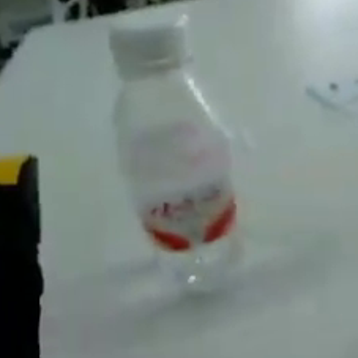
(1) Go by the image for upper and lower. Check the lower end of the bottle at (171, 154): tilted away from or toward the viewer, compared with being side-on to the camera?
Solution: Away
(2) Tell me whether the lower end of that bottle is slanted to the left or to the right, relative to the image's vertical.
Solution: Right
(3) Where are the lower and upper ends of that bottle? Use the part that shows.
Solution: (209, 290) and (144, 12)
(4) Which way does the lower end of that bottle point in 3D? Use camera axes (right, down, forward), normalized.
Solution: [0.19, 0.85, 0.50]
